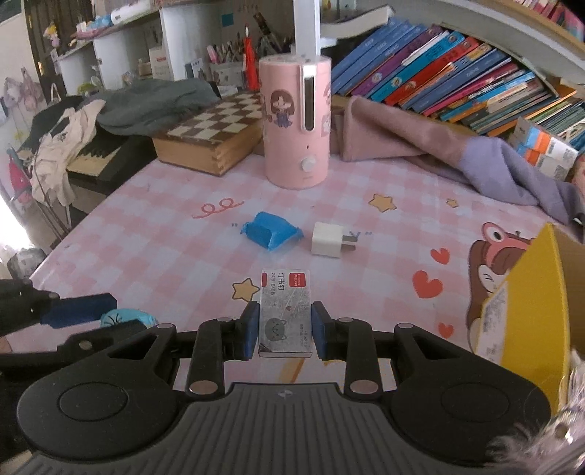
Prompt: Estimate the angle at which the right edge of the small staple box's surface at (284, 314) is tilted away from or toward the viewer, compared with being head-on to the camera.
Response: 1 degree away from the viewer

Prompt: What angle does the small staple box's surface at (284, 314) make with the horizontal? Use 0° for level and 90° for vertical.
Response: 5 degrees

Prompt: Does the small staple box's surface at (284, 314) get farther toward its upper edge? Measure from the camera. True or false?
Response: True

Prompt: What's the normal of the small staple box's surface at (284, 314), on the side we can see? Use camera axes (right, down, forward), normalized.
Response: (0.05, -0.64, -0.77)

